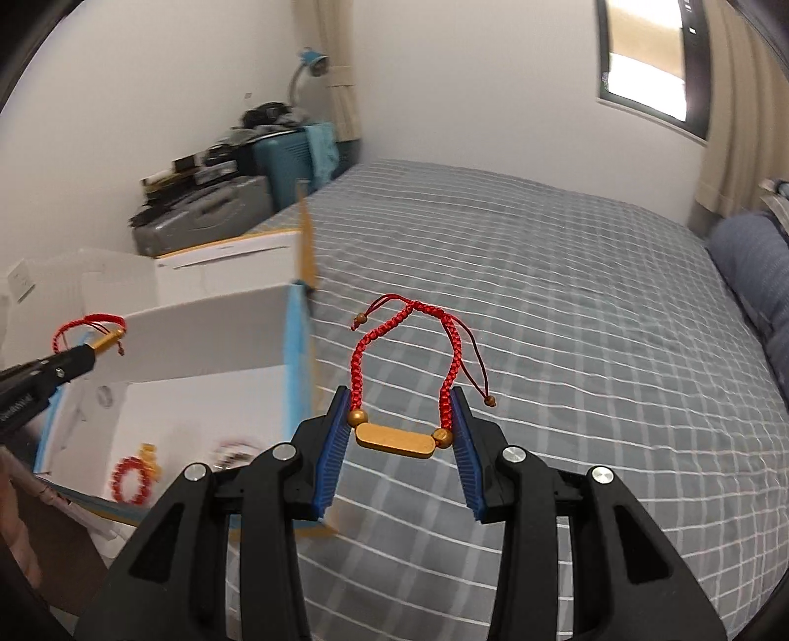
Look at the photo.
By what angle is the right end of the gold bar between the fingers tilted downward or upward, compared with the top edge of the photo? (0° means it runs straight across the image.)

13 deg down

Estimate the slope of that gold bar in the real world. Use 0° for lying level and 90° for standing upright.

9 deg

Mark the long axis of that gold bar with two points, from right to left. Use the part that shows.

(435, 449) and (354, 431)

